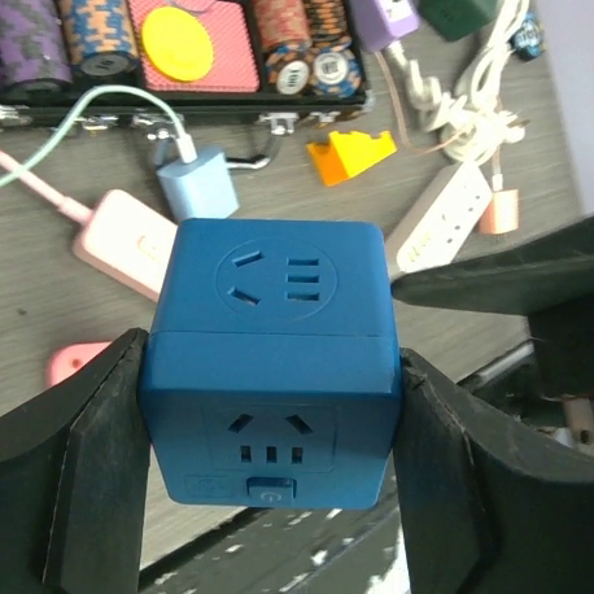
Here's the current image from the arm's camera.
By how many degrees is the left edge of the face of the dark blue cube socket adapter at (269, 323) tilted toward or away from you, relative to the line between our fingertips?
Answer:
0°.
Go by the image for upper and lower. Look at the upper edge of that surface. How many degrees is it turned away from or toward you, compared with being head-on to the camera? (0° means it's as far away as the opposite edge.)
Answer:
Away by 40°.
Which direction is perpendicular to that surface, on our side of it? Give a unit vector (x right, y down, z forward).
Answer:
(0.01, -0.68, -0.74)
